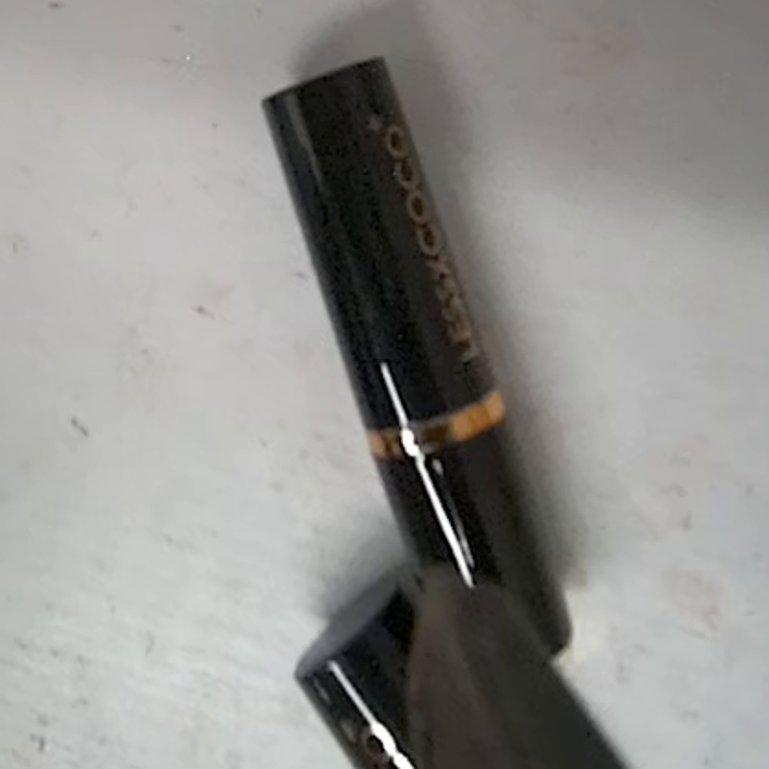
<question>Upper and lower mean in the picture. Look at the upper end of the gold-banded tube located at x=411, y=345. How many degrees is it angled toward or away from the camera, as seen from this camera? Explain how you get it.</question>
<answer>Ends: upper x=313, y=75; lower x=524, y=659
Axis, lower to upper (right, down, forward): [-0.34, -0.93, -0.16]
Result: toward by 8 degrees</answer>
